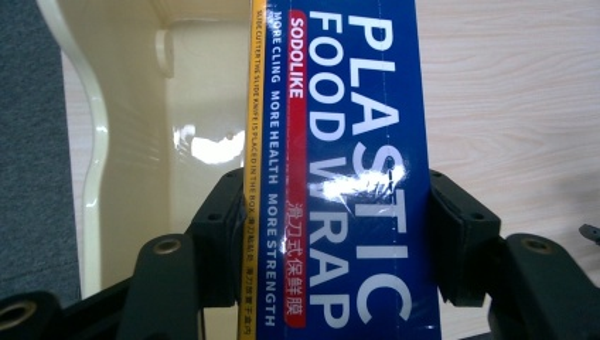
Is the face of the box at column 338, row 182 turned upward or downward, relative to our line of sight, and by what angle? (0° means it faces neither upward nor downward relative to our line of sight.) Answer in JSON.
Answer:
{"direction": "up", "degrees": 11}
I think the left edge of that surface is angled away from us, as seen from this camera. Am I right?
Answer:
no
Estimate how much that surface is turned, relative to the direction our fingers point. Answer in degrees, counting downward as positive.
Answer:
-31
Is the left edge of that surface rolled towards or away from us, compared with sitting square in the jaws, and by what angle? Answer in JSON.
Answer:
{"direction": "towards", "degrees": 5}
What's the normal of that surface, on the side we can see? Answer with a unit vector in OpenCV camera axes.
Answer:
[0.09, -0.23, -0.97]
